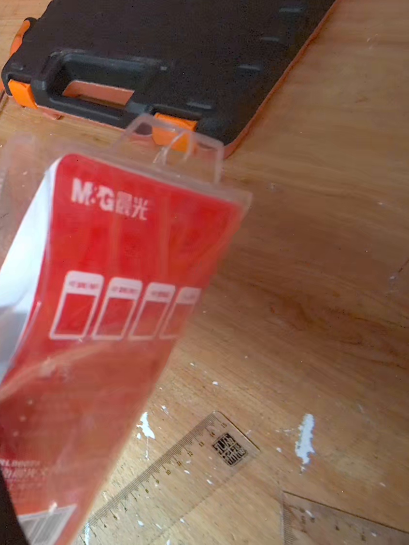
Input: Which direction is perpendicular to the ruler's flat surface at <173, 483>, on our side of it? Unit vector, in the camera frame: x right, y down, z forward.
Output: x=0.05, y=-0.35, z=-0.93
